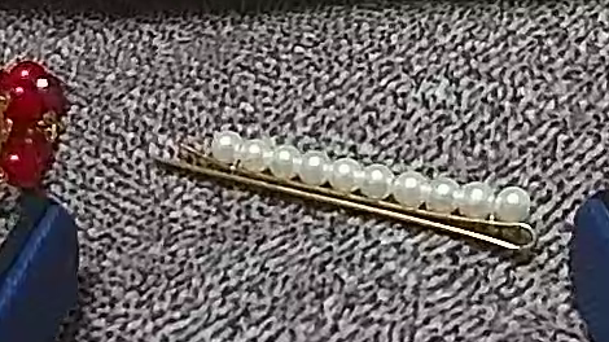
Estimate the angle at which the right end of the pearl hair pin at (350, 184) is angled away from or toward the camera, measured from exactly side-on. 19° toward.
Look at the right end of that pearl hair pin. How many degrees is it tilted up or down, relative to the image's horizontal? 12° down.
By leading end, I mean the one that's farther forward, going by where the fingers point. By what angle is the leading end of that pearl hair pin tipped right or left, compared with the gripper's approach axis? 66° left.
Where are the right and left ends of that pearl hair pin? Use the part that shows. (541, 223) and (161, 139)
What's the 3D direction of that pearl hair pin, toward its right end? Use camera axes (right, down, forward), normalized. (0.91, 0.21, -0.36)
